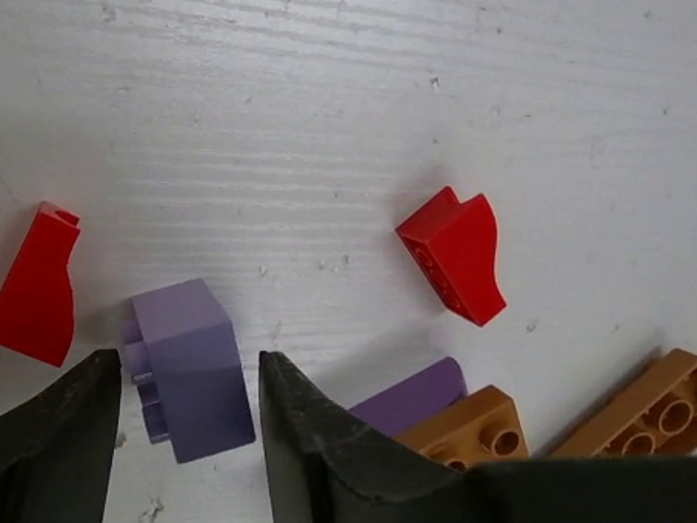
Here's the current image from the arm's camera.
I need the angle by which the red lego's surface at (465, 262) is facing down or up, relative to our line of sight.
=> down by 17 degrees
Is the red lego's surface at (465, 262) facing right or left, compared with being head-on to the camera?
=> right
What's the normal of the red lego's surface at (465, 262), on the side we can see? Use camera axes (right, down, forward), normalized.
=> (0.37, 0.25, -0.89)
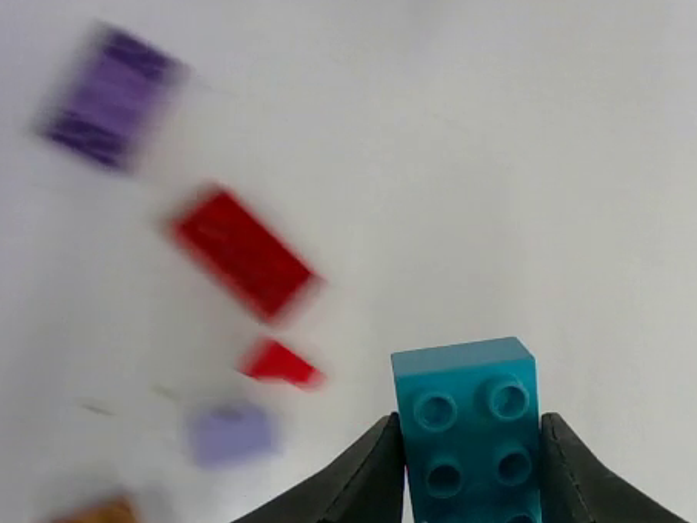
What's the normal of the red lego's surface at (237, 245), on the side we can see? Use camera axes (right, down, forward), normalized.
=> (0.32, -0.24, -0.91)
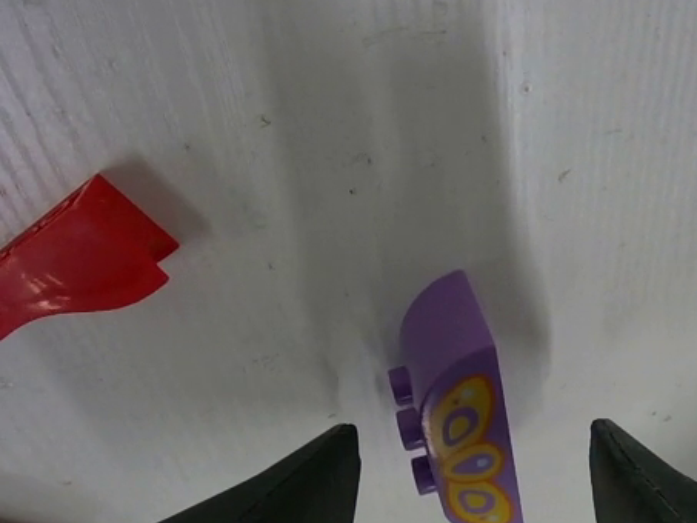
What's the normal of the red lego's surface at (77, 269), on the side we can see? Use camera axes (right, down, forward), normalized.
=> (0.07, 0.40, -0.91)
